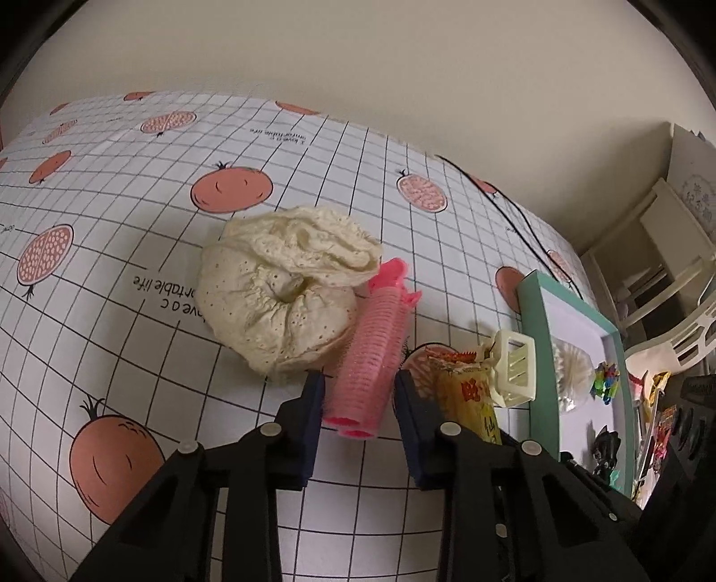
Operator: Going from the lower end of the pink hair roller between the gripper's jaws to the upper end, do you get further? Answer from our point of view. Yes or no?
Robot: Yes.
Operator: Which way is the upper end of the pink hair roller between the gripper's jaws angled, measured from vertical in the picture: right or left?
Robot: Right.
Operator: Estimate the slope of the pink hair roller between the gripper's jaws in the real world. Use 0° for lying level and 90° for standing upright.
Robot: 10 deg.
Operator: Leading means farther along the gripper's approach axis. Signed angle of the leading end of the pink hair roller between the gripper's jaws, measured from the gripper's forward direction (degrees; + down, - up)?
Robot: -29
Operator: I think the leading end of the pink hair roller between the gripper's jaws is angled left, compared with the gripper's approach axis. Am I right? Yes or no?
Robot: No.
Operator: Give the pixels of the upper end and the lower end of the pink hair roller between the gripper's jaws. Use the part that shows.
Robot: (x=399, y=258) and (x=348, y=438)
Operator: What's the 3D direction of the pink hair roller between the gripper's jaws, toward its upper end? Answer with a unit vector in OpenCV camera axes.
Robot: (0.26, -0.63, 0.73)
